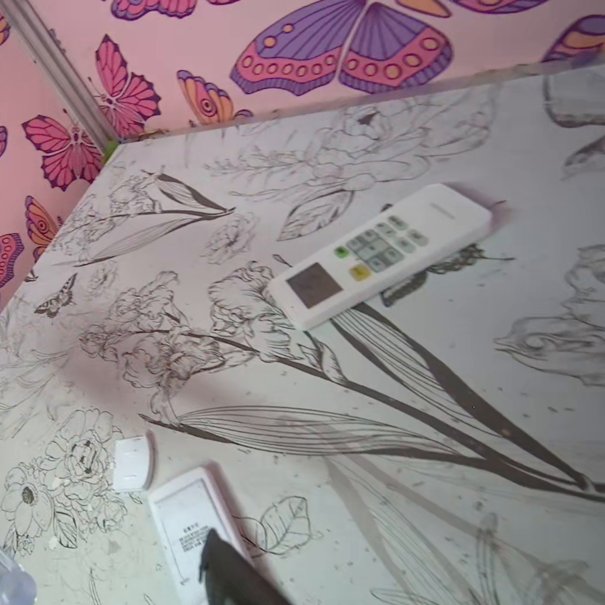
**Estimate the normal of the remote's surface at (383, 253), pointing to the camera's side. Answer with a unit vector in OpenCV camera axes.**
(-0.27, -0.56, -0.79)

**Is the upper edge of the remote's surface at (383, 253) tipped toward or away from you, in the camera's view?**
Away

